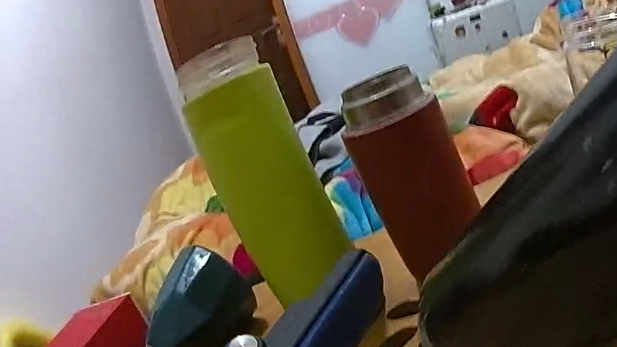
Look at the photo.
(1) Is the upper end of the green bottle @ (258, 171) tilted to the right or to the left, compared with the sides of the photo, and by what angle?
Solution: 24 degrees left
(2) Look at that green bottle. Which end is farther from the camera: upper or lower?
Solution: lower
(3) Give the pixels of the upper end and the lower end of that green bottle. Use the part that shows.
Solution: (213, 47) and (320, 288)
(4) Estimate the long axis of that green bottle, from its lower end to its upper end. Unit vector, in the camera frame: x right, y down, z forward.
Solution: (-0.41, -0.89, -0.18)
